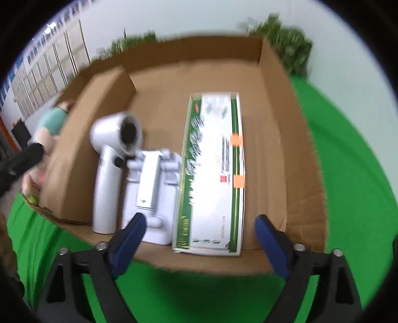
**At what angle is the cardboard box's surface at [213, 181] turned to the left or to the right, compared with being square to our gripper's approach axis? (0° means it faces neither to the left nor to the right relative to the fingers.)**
10° left.

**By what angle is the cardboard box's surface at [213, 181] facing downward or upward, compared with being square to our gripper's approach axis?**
32° up.

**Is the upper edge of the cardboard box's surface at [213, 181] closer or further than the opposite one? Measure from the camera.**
Further.

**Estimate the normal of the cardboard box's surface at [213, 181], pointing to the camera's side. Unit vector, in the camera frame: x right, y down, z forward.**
x=-0.15, y=-0.36, z=-0.92

